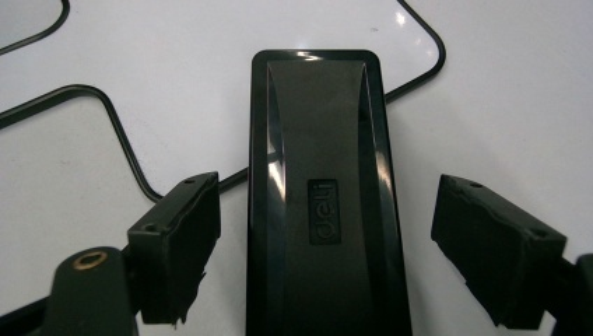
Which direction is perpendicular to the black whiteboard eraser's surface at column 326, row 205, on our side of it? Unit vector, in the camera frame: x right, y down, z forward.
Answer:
(-0.01, -0.33, -0.95)
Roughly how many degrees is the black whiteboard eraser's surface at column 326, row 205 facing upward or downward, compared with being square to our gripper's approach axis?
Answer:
37° up.
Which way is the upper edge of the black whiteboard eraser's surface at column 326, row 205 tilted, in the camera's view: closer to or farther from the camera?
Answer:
Farther.
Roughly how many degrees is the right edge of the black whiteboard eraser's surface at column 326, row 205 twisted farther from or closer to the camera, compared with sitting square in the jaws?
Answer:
1° closer.
